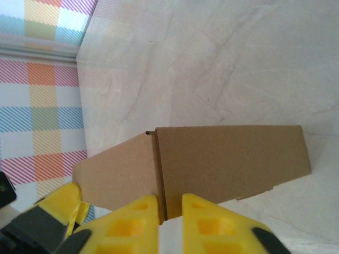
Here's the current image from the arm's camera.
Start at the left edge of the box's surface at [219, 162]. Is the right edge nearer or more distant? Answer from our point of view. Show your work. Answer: Normal (right, down, forward): (0.53, -0.20, -0.83)
Result: More distant.
